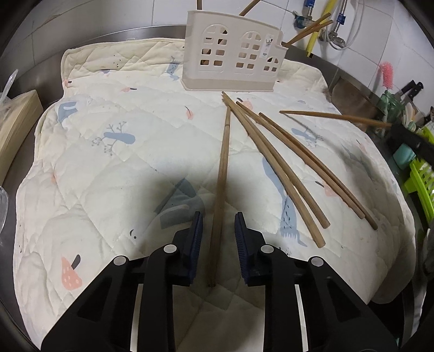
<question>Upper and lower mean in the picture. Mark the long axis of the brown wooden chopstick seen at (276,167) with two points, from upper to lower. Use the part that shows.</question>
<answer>(221,92) and (321,247)</answer>
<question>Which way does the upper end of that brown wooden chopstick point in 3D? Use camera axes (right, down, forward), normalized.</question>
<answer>[-0.34, -0.79, 0.51]</answer>
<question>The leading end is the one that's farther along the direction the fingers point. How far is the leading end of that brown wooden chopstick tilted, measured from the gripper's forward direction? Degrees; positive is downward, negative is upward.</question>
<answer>-41</answer>
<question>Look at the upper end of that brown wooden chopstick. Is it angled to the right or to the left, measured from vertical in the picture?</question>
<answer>Left</answer>
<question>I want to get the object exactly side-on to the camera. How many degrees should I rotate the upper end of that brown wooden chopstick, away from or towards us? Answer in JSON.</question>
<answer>{"turn": "towards", "degrees": 33}</answer>
